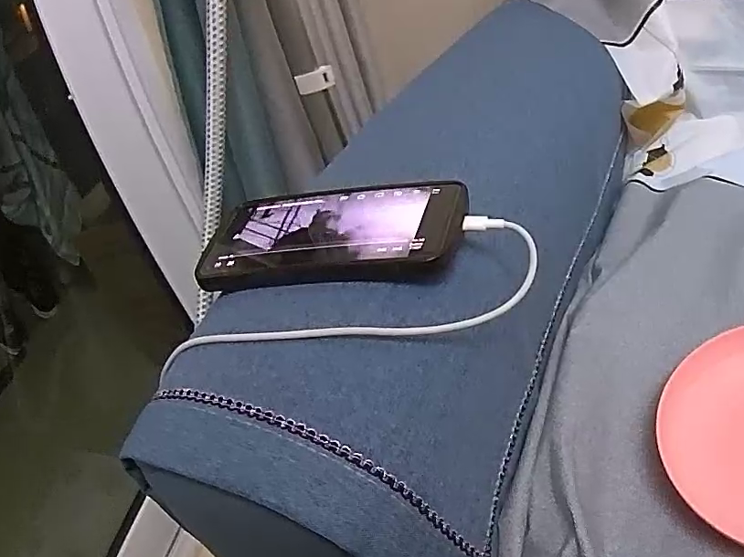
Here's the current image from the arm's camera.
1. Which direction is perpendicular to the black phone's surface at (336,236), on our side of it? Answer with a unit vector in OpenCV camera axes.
[-0.26, -0.74, -0.62]
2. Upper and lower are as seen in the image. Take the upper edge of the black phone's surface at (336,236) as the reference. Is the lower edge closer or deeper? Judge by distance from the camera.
closer
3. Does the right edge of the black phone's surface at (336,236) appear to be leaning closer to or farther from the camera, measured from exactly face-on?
closer to the camera
